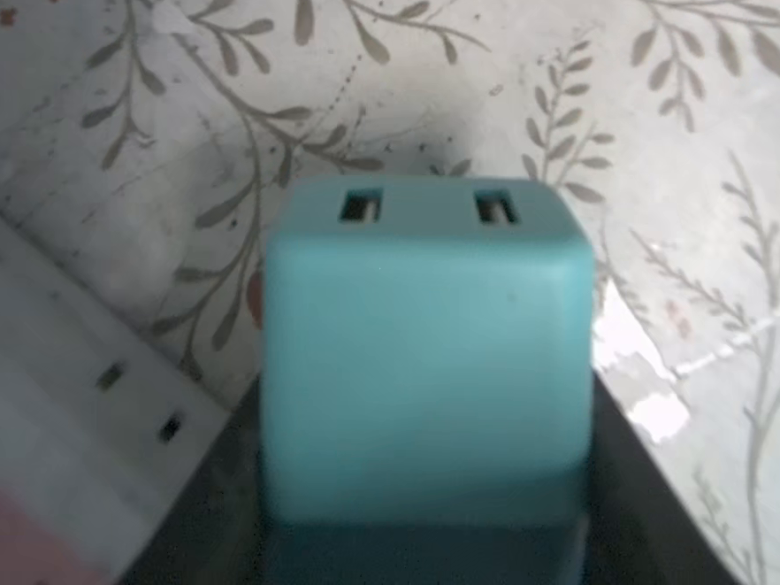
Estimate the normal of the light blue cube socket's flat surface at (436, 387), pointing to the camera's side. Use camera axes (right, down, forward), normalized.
(-0.03, 0.40, -0.92)
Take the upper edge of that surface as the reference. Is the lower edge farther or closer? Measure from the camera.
farther
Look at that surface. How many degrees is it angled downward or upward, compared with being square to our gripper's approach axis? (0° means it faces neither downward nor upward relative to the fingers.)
upward by 24 degrees
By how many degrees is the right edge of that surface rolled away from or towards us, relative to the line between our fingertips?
0 degrees
